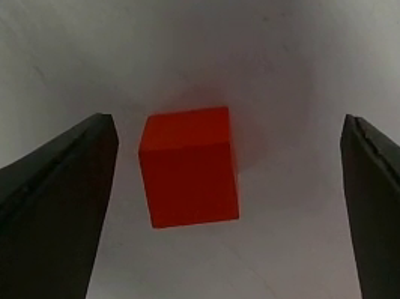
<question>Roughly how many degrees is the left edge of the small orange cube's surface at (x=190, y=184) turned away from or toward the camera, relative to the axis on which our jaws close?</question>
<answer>2° toward.</answer>
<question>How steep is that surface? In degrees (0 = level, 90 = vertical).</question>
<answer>4°.</answer>
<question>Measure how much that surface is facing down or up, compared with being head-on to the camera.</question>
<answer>27° down.</answer>
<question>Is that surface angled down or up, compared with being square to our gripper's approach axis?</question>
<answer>Up.</answer>
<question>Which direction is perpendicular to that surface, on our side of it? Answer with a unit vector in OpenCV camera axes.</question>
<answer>(-0.06, 0.41, -0.91)</answer>
